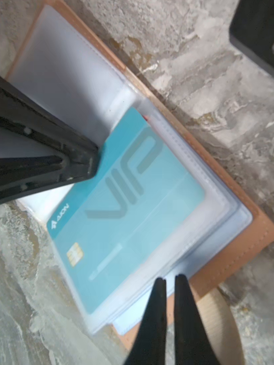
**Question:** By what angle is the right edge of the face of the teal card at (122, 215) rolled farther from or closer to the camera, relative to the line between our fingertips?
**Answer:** Closer to the camera by 21°

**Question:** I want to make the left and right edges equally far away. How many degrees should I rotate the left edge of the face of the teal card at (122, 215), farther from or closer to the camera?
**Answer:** Turn it closer to the camera by 33°

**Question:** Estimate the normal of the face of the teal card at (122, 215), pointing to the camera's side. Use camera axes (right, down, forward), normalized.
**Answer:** [-0.48, 0.03, -0.88]

